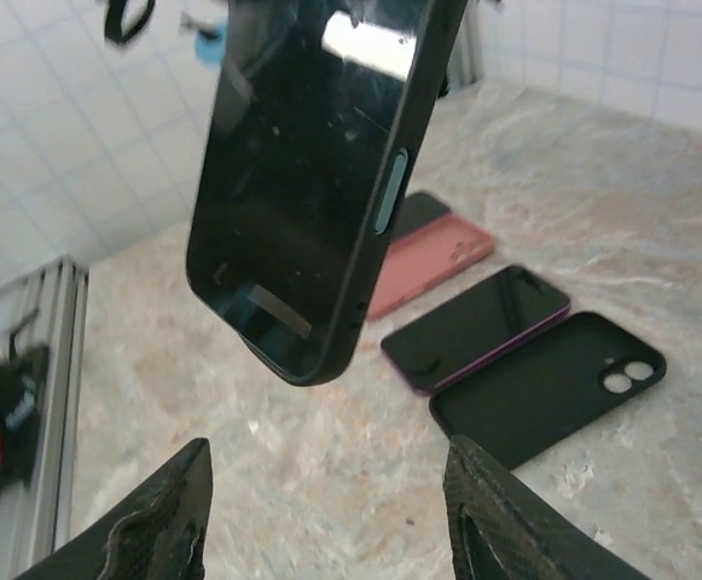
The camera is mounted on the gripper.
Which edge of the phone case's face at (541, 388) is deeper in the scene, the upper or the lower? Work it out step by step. Normal (right, down, forward): (-0.26, -0.71, -0.65)
Result: Upper.
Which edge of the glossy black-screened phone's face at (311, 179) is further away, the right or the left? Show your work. Normal (right, down, forward): (-0.65, 0.01, -0.76)
Result: Left.
